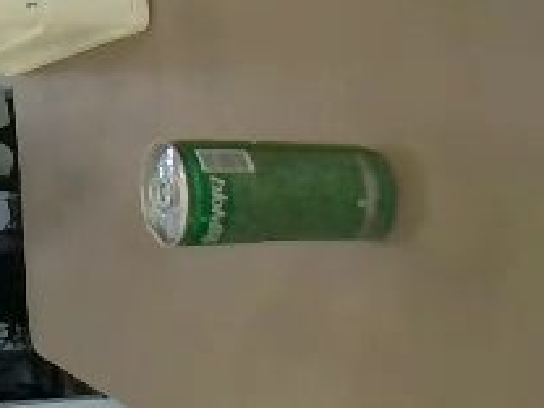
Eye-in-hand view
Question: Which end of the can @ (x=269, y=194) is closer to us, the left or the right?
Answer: left

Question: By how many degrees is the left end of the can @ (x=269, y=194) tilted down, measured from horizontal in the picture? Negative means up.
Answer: -1

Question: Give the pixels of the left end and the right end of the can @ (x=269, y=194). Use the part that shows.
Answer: (x=141, y=194) and (x=396, y=197)

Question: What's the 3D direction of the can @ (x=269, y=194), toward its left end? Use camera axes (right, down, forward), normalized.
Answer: (-0.86, 0.02, -0.51)

